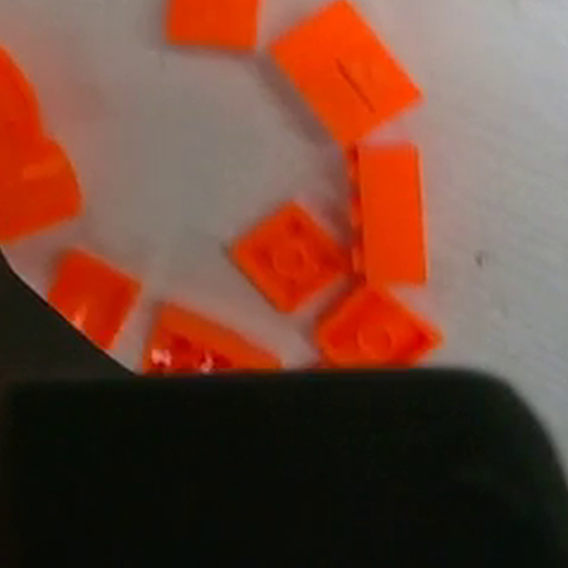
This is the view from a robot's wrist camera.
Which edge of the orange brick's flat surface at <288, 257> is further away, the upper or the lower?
Lower
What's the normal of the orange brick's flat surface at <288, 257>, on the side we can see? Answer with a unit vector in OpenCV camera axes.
[-0.05, 0.25, -0.97]
